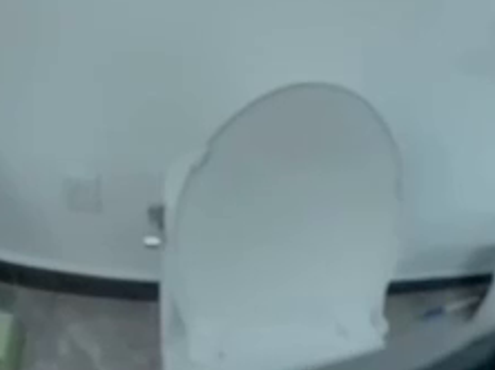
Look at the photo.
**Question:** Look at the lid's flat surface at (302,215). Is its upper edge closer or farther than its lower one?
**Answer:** closer

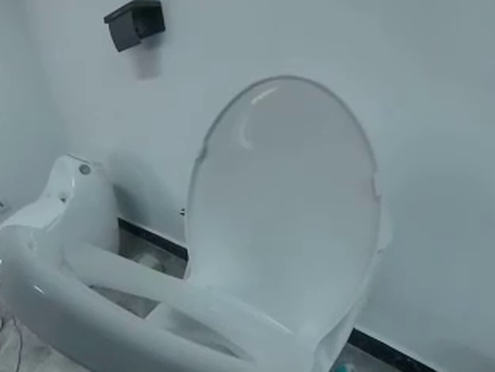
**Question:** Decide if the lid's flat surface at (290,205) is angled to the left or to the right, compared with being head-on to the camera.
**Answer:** left

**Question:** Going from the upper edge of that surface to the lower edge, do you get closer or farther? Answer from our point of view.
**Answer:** farther

